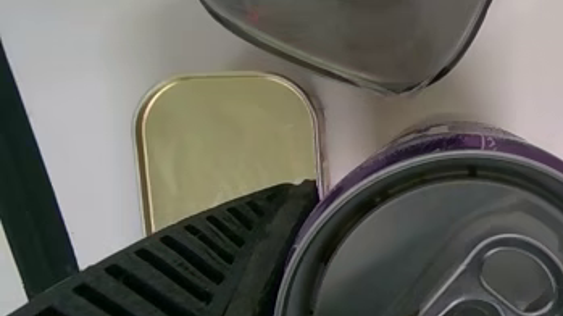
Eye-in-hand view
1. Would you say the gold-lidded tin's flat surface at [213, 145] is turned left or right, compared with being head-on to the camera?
left
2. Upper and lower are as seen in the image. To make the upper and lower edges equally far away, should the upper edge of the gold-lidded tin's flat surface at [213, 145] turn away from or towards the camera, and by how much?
turn it away from the camera by 6°
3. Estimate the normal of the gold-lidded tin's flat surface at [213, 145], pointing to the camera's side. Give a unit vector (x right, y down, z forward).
[-0.19, 0.11, -0.98]
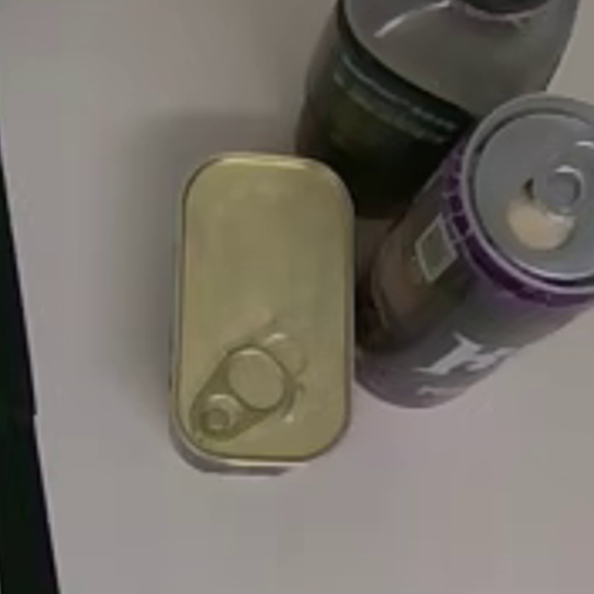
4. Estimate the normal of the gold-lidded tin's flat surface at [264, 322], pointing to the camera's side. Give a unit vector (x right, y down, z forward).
[0.15, -0.23, -0.96]
